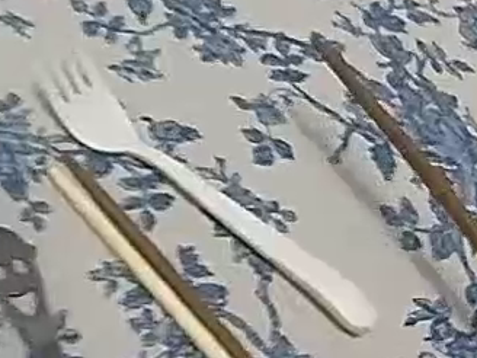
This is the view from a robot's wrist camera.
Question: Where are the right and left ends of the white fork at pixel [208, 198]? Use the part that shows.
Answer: [374, 321] and [38, 77]

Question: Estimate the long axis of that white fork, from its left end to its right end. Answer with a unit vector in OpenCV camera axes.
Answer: (0.78, 0.55, -0.30)

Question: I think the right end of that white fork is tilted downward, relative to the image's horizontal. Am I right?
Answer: Yep.

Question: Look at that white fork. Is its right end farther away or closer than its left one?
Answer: Closer.

